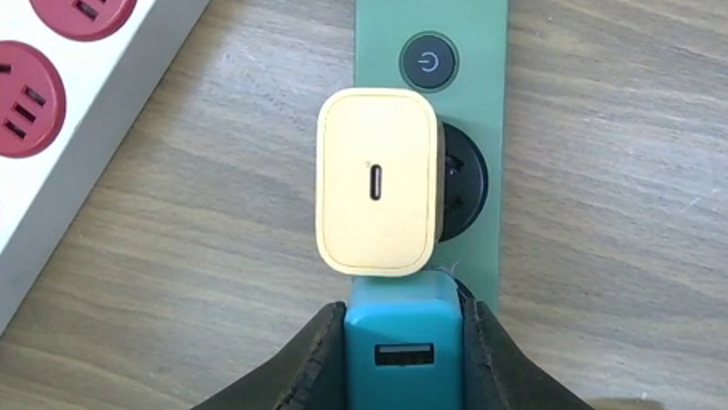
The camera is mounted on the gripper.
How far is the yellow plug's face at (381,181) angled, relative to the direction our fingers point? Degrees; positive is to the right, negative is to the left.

-4

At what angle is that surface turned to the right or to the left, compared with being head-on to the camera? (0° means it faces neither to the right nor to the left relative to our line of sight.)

8 degrees left

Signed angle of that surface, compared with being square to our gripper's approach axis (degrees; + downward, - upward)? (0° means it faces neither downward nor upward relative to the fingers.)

-44

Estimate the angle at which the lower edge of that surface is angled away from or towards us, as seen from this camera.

1 degree away

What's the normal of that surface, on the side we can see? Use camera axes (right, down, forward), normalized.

x=-0.16, y=0.06, z=-0.99

